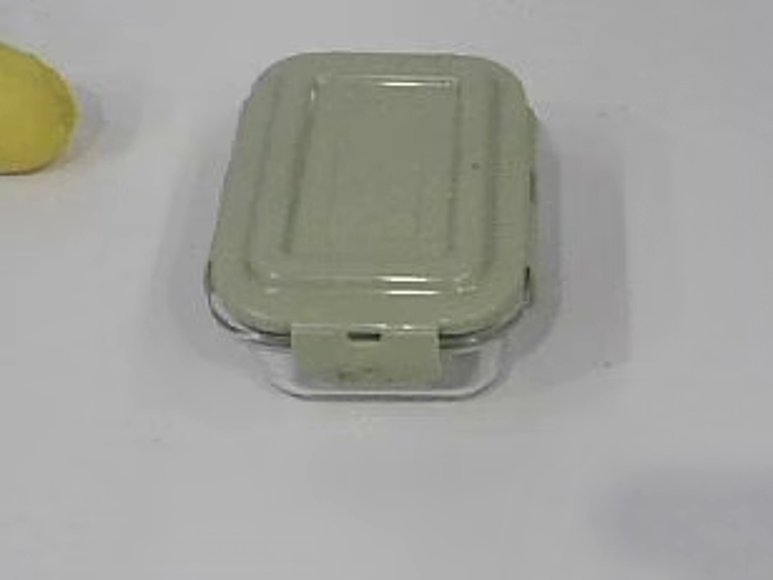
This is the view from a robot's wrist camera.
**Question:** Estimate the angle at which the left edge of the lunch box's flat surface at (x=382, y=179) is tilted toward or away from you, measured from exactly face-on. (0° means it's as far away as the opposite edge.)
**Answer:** 11 deg away

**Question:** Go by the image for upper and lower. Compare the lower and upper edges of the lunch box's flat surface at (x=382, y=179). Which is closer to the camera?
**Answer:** Lower

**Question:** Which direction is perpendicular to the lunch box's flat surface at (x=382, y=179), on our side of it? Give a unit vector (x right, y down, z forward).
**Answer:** x=-0.14, y=-0.67, z=-0.73

